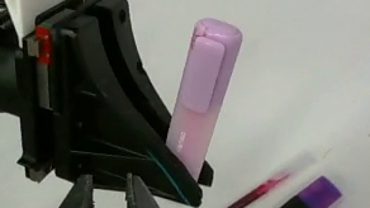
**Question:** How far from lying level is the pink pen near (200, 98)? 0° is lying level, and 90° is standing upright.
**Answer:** 63°

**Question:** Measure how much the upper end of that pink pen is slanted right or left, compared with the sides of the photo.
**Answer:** 15° right

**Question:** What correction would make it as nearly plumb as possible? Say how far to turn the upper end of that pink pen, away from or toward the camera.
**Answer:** turn it 11° toward the camera

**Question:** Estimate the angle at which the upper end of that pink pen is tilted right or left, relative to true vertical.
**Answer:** 26° right

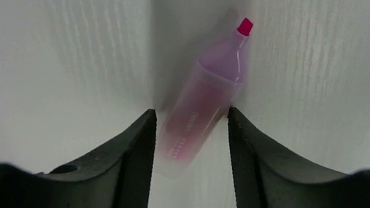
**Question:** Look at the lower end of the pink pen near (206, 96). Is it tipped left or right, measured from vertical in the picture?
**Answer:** left

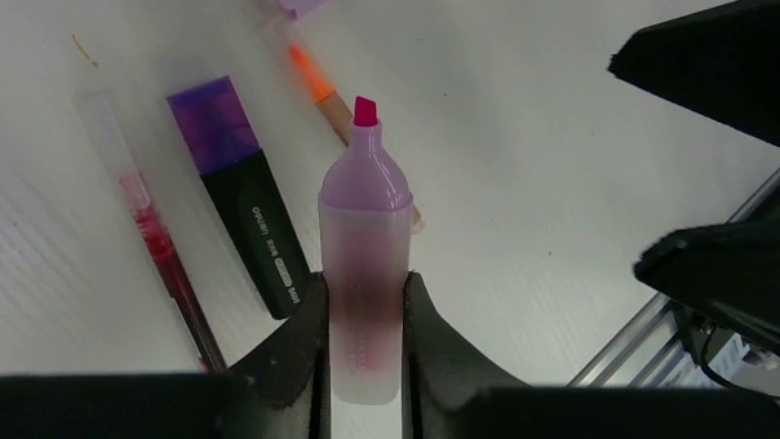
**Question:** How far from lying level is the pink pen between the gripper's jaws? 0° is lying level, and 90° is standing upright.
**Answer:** 19°

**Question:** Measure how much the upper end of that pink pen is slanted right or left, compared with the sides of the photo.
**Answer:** 1° right

